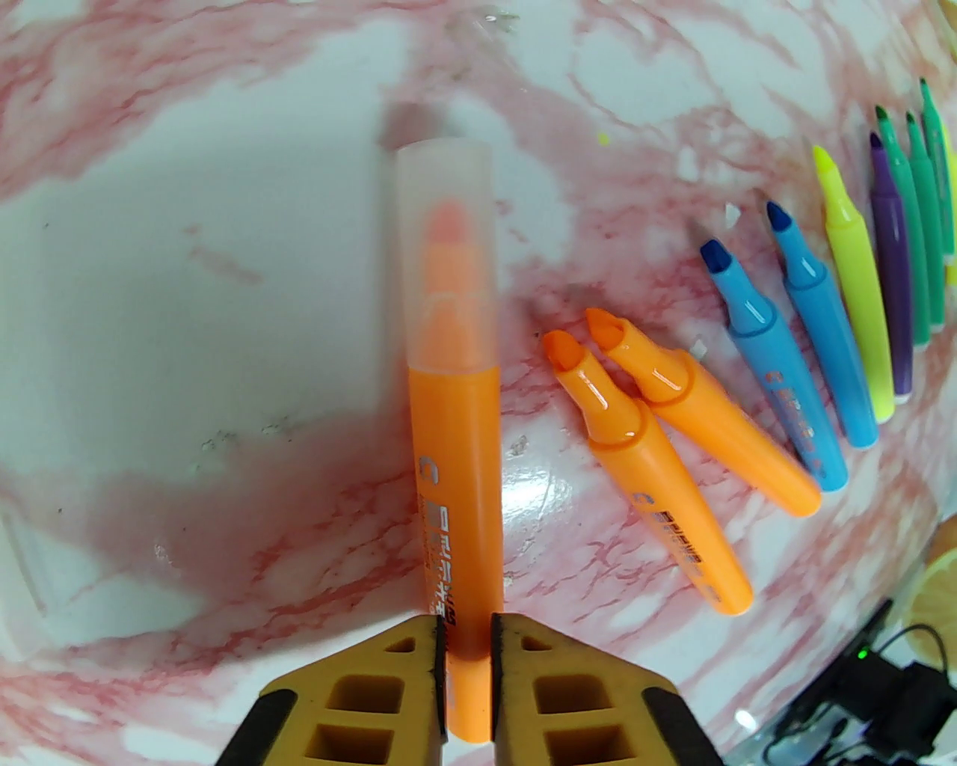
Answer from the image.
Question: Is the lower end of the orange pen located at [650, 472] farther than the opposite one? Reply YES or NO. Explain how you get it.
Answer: Ends: lower [740, 613]; upper [549, 332]
Axis, upper to lower (right, down, forward): (0.61, 0.69, 0.40)
Result: YES

